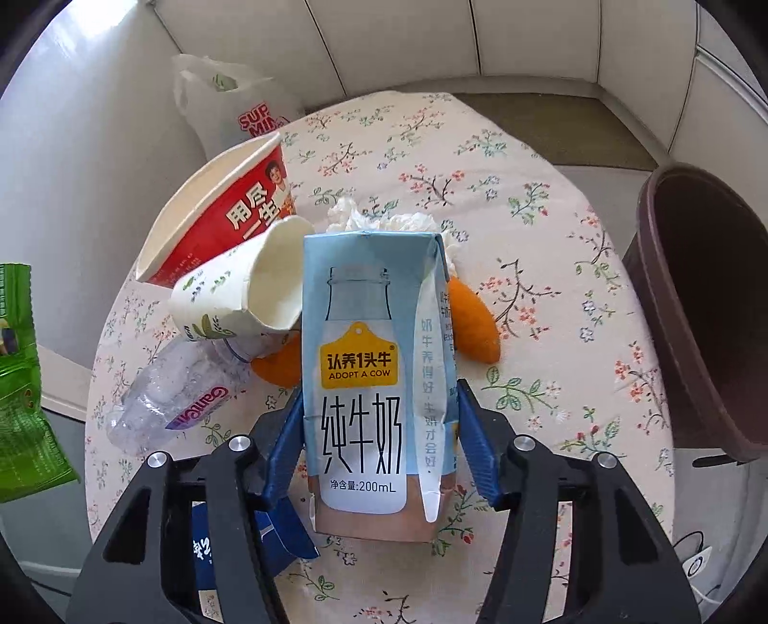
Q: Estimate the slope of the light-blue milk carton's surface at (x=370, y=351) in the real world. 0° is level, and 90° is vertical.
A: 27 degrees
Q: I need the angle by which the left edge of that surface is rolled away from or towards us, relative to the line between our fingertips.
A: Towards by 2 degrees
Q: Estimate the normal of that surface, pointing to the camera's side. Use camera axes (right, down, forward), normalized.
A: [0.04, -0.06, -1.00]
